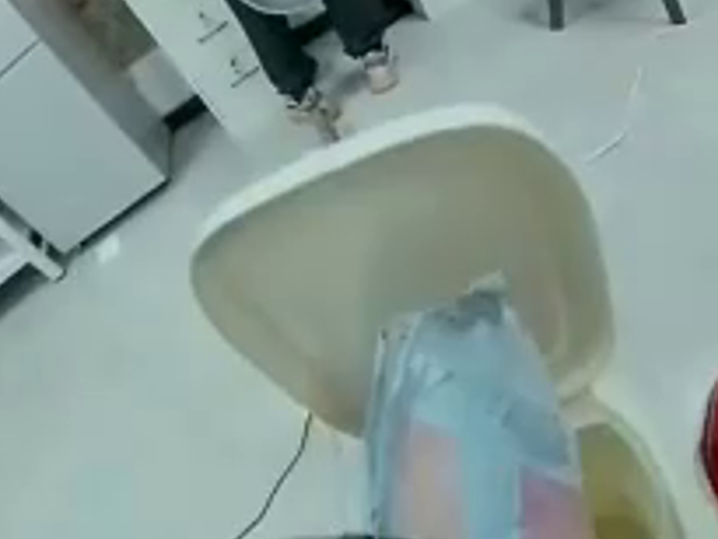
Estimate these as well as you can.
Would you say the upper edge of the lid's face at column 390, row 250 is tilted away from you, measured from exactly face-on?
no
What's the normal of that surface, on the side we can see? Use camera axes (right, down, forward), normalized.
x=0.03, y=0.73, z=-0.69
